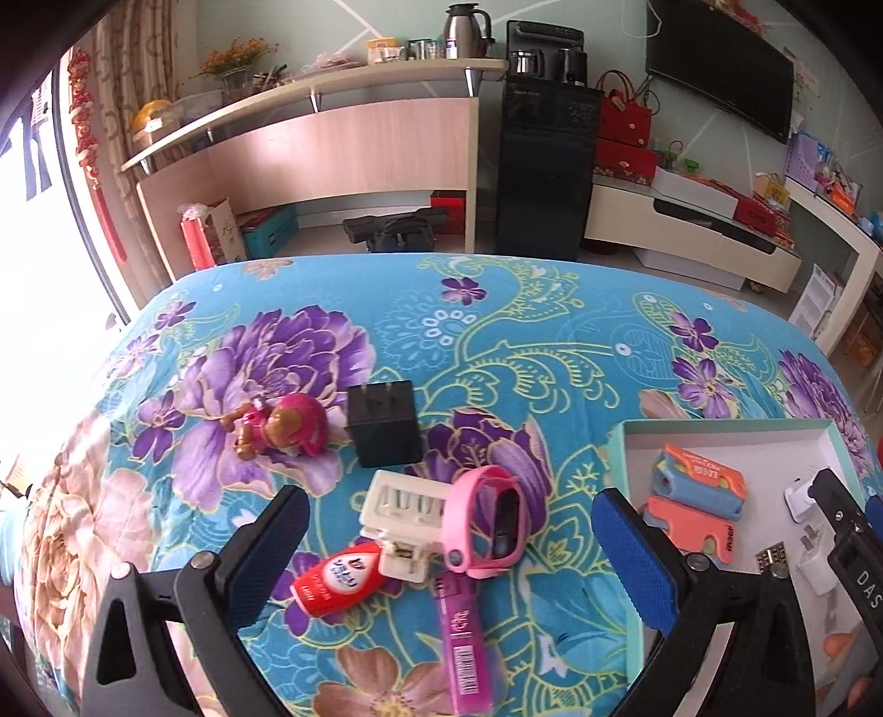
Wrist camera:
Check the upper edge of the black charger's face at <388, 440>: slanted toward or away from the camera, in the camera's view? toward
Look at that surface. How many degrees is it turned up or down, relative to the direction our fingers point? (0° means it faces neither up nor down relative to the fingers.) 34° down
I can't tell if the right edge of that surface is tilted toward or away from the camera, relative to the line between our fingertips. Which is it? away
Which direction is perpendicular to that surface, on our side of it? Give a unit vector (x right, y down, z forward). (0.15, 0.69, -0.71)
